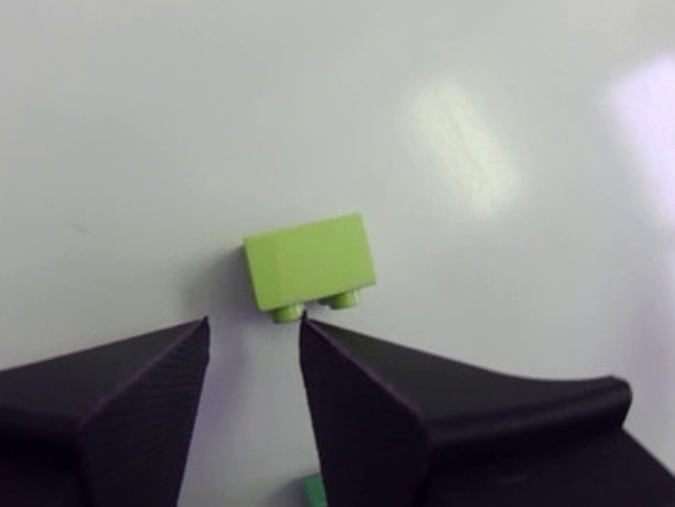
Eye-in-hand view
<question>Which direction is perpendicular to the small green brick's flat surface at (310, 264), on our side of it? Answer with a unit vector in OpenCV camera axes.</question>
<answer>[0.19, -0.01, -0.98]</answer>
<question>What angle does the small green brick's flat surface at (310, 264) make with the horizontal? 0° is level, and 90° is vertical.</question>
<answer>3°</answer>
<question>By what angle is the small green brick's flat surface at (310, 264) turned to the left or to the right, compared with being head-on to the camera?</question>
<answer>right by 7°</answer>
